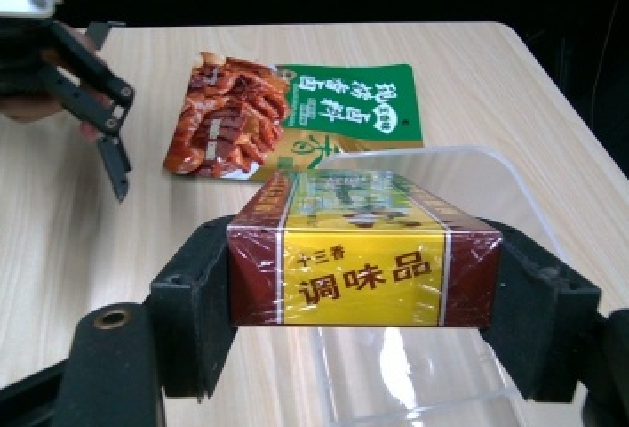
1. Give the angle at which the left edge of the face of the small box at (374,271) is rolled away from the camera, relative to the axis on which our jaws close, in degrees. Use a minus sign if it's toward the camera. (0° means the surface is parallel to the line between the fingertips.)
-1
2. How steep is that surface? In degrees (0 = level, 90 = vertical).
46 degrees
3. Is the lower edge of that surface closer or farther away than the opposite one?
Farther away
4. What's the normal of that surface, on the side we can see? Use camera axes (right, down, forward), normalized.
[0.01, 0.22, -0.97]
